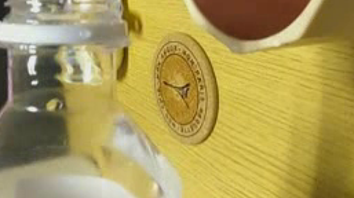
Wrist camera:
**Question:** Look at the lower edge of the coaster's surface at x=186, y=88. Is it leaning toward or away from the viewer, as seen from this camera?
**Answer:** Away from the viewer

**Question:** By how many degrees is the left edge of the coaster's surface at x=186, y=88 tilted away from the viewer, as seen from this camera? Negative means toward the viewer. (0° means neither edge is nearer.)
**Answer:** 62

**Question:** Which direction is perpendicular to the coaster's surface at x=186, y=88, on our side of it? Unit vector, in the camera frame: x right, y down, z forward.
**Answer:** (-0.89, 0.13, -0.44)

